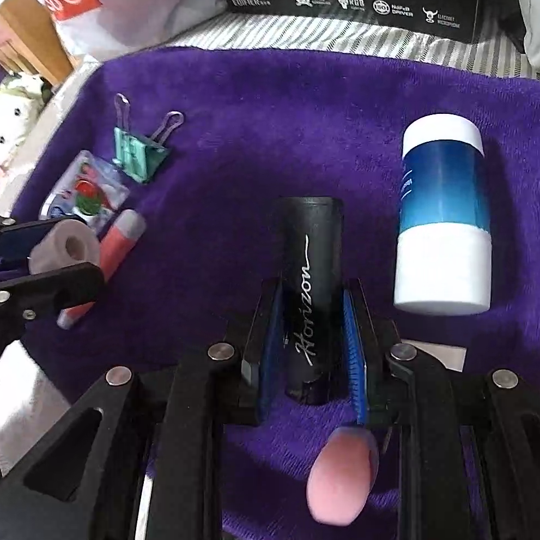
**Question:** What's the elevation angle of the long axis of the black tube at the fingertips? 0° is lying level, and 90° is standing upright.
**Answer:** 29°

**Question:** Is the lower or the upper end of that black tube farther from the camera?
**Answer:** the lower end

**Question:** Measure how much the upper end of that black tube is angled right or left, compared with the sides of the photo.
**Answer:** 0°

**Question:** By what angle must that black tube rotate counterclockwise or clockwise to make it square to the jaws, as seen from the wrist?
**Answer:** 0°

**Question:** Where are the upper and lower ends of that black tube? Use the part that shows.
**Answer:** x=311, y=197 and x=312, y=404

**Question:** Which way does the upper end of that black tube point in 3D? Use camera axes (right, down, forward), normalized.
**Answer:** x=-0.02, y=-0.97, z=-0.26

